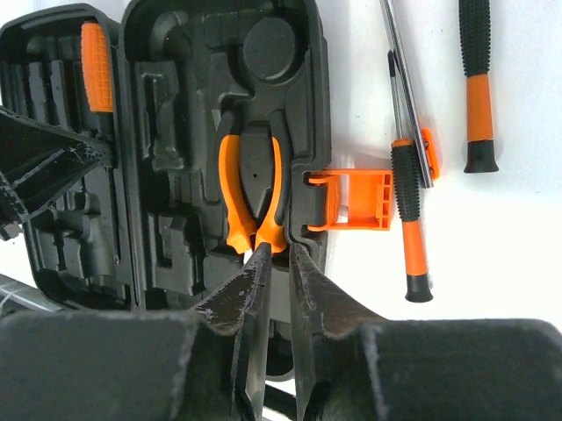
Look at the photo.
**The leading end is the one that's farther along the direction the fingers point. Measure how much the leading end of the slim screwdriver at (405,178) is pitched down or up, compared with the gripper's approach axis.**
Up by 43 degrees.

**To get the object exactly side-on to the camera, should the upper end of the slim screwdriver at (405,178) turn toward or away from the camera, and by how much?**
Turn it away from the camera by 3 degrees.

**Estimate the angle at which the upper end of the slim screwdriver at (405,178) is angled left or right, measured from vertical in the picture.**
Left by 7 degrees.

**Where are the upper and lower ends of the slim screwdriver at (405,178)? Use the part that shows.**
(390,51) and (420,303)

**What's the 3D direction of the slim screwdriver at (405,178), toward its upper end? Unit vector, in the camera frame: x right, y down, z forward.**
x=-0.15, y=-0.98, z=-0.09

